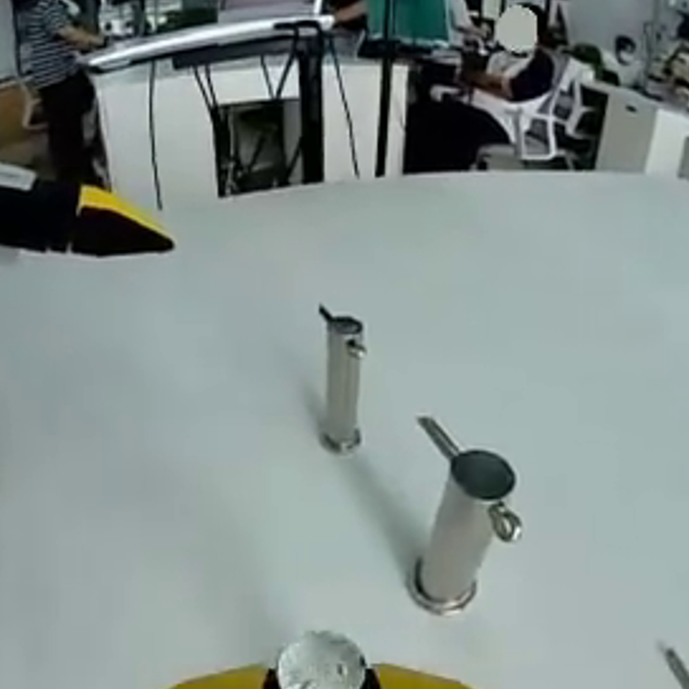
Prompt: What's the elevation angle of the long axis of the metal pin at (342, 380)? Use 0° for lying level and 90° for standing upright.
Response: 89 degrees

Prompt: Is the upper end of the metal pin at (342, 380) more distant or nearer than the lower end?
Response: Nearer

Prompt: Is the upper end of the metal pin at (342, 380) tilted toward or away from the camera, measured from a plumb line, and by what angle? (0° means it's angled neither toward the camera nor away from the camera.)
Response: 1 degree toward the camera

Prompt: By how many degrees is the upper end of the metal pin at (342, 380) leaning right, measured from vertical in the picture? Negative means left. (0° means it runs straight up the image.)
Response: 3

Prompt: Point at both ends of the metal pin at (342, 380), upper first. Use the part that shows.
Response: (346, 308) and (339, 452)

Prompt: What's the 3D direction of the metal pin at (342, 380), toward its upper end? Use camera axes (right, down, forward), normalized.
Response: [0.04, -0.81, -0.58]

